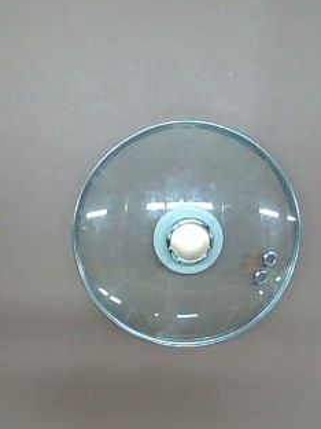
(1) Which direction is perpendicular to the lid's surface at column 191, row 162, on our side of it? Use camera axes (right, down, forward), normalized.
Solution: [0.03, 0.04, -1.00]
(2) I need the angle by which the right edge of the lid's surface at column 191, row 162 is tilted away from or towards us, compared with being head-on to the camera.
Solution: 5 degrees away.
